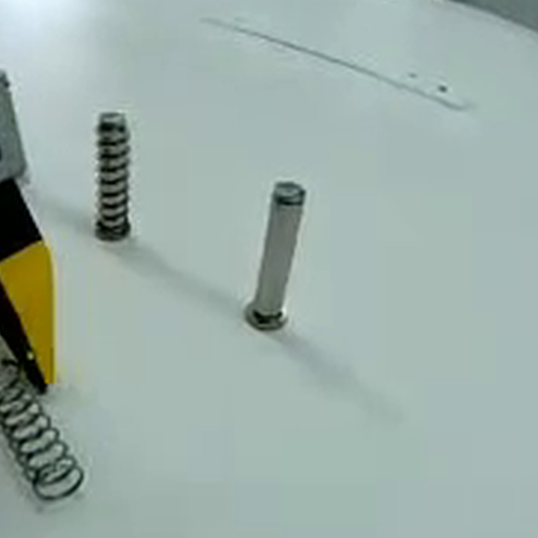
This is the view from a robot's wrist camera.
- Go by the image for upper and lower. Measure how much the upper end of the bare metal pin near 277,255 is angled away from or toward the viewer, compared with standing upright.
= 0 degrees
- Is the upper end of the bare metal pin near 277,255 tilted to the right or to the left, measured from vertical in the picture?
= to the right
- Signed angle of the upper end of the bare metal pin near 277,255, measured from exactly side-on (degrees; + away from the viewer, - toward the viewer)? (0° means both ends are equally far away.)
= -34
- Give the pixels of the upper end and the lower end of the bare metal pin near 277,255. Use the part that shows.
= 291,181 and 262,329
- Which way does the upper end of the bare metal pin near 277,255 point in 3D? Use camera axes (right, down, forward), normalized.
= [0.16, -0.80, -0.57]
